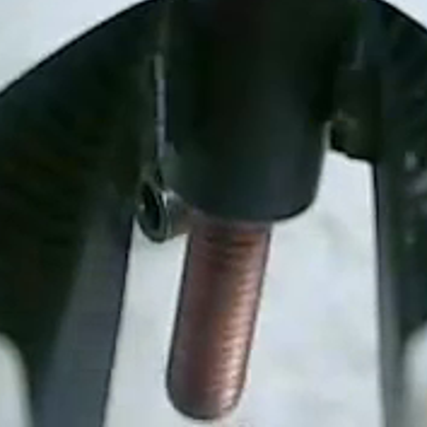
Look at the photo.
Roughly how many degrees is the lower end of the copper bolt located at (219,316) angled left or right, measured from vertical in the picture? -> left by 9°
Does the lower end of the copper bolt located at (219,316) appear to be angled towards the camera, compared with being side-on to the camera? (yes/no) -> no
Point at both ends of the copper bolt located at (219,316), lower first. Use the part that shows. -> (202,419) and (235,220)
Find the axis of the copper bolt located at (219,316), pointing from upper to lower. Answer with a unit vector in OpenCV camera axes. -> [-0.12, 0.79, 0.60]
